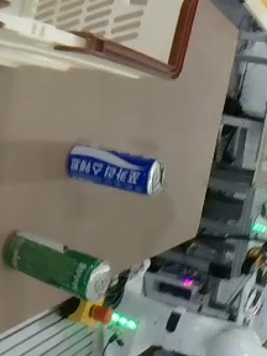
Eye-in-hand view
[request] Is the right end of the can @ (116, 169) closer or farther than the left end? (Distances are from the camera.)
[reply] closer
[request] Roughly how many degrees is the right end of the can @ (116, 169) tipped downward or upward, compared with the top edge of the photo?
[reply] down by 13°
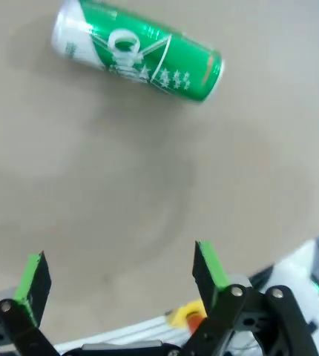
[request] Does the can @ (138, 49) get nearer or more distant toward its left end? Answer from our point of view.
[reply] nearer
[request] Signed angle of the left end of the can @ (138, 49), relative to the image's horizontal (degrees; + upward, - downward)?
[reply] 20
